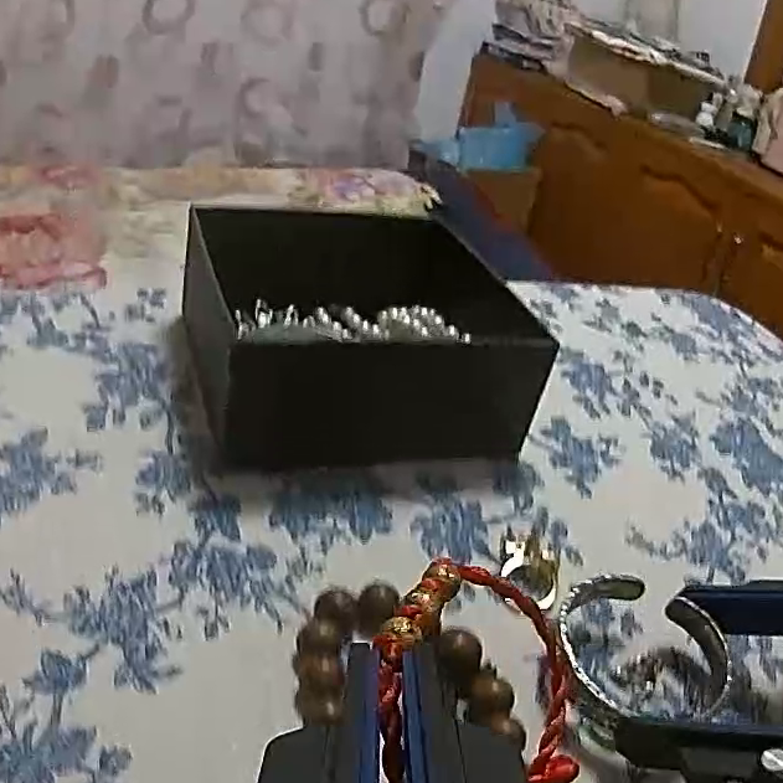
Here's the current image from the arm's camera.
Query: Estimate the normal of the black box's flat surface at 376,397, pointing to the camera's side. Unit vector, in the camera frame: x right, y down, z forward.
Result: [0.32, 0.57, -0.75]
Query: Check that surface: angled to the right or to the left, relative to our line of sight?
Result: to the right
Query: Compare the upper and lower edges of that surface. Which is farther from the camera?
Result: the lower edge
